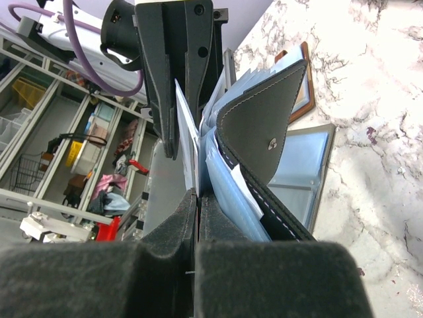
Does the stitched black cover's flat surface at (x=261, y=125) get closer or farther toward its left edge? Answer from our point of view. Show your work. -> Normal (right, down, forward): (0.72, 0.42, -0.55)
Result: closer
